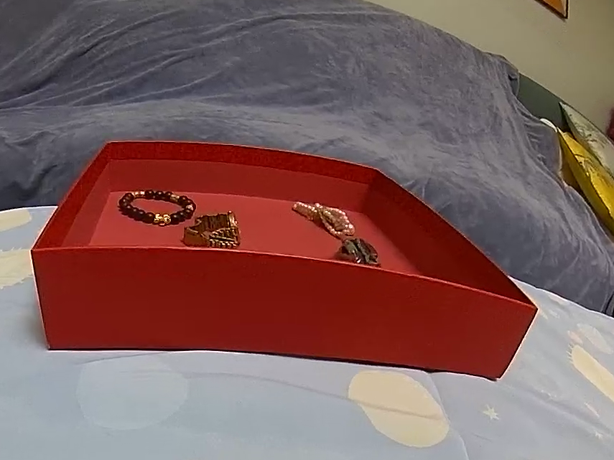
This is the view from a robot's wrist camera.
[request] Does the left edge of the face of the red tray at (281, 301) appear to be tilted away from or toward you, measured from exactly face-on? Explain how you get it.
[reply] Normal (right, down, forward): x=0.24, y=0.38, z=-0.89
Result: Toward.
